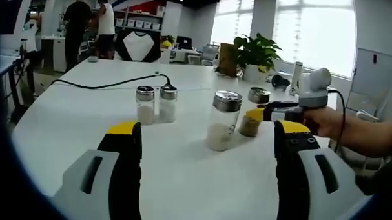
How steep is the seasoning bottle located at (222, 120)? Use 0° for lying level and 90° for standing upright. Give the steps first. Ends: upper (229, 90); lower (215, 150)
Axis, lower to upper (right, down, forward): x=0.12, y=-0.89, z=-0.44
Up: x=0.13, y=-0.88, z=-0.46
Result: 89 degrees
